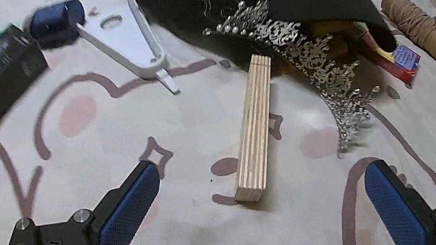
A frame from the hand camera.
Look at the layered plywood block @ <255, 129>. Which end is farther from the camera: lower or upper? the upper end
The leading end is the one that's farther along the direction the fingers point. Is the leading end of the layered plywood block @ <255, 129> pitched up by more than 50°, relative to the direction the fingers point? no
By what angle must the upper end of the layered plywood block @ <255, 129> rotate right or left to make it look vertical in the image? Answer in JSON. {"turn": "left", "degrees": 5}
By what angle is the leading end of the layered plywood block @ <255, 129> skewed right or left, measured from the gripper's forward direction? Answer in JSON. {"direction": "right", "degrees": 5}
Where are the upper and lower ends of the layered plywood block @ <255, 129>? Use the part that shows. <262, 54> and <248, 204>
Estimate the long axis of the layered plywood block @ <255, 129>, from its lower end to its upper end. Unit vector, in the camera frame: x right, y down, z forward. x=0.17, y=-0.83, z=0.53
